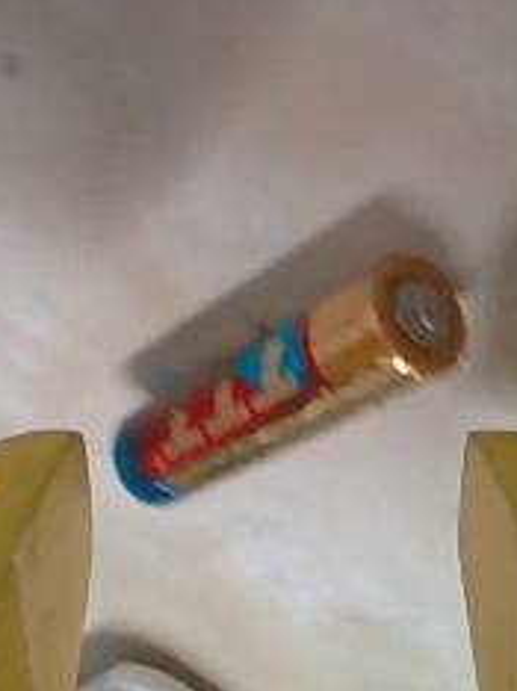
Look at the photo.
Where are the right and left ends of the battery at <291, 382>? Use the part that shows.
<457, 292> and <118, 475>

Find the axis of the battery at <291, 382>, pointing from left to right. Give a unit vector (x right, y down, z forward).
x=0.60, y=-0.34, z=-0.72

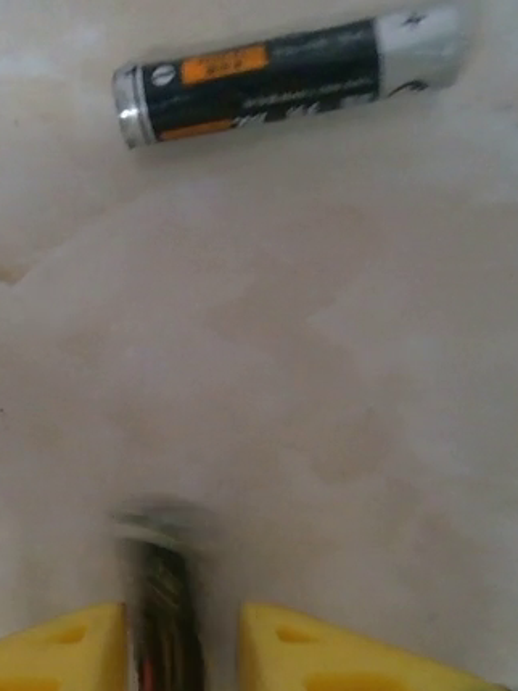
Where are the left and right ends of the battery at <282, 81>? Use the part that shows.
<119, 116> and <464, 42>

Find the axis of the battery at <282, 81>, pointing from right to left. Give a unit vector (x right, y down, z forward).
x=-0.99, y=0.15, z=0.03

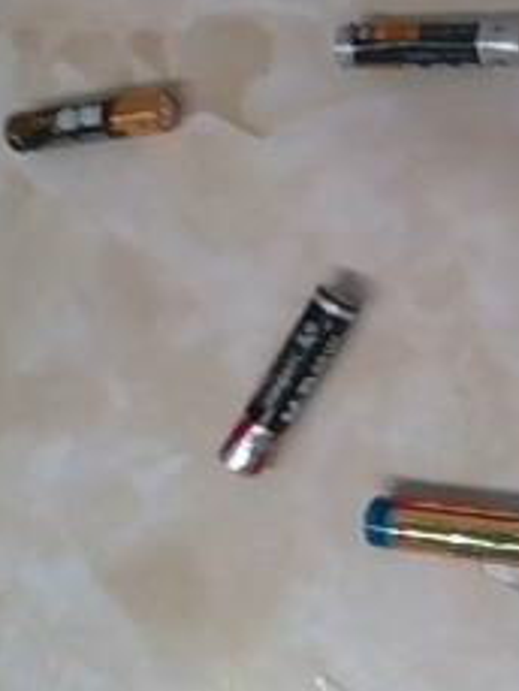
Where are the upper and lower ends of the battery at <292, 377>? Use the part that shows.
<348, 286> and <235, 472>

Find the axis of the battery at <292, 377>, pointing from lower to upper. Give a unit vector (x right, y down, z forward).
x=0.48, y=-0.82, z=-0.31

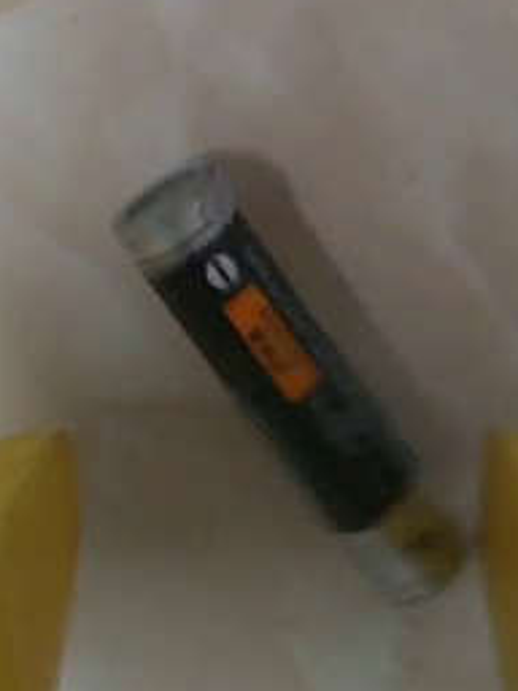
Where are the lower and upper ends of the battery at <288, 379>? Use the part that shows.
<440, 589> and <149, 186>

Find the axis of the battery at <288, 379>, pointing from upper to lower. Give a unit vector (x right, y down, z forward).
x=0.56, y=0.76, z=0.33

